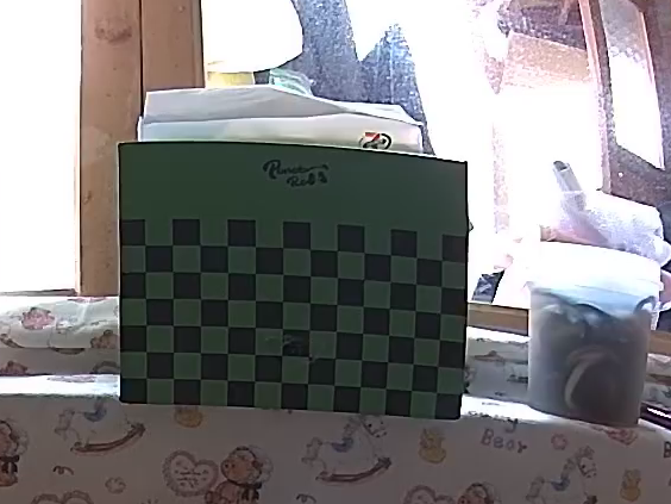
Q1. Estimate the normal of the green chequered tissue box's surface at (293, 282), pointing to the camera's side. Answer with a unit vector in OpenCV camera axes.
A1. [0.14, -0.05, -0.99]

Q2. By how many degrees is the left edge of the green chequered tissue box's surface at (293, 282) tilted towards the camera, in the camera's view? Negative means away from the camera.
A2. 5

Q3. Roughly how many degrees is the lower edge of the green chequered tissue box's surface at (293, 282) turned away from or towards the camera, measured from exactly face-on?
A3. 0 degrees

